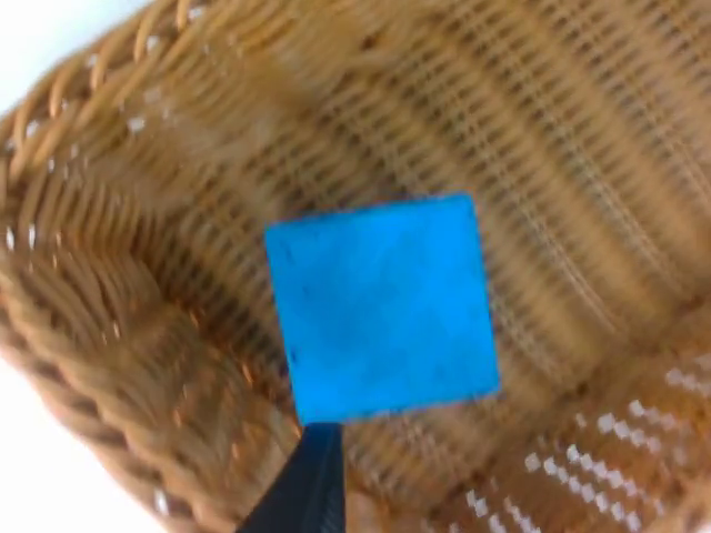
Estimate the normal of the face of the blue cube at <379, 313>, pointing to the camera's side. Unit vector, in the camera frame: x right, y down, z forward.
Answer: [0.06, 0.03, -1.00]
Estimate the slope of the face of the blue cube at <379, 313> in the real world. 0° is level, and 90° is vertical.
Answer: 1 deg
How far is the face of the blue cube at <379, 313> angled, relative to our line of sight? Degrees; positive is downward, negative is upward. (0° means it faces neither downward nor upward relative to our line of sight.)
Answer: 6
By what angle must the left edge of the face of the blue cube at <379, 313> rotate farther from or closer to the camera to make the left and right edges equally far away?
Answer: turn it 5 deg farther from the camera
